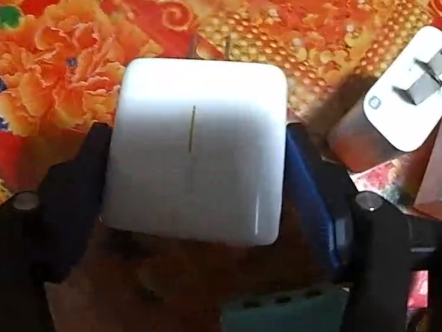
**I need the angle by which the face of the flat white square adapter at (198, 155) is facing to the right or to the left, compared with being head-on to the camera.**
to the left by 4°

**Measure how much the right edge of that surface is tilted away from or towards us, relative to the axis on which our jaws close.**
towards us by 5°

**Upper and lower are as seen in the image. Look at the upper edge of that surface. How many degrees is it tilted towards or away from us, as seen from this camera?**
away from us by 8°

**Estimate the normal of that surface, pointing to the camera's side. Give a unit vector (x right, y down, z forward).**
(-0.01, -0.11, -0.99)

